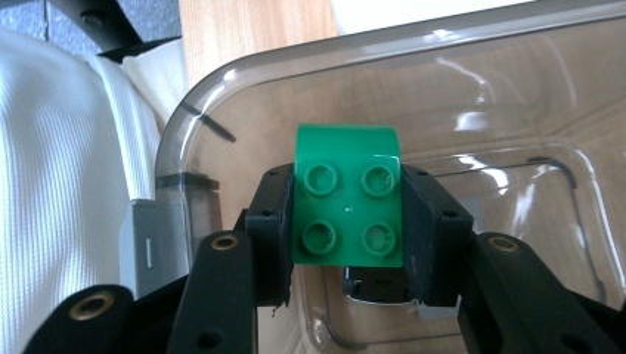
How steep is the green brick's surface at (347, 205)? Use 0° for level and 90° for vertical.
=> 9 deg
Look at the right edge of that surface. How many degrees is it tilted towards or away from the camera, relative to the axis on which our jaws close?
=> 1 deg towards the camera
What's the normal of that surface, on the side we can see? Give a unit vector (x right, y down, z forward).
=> (-0.01, -0.01, -1.00)
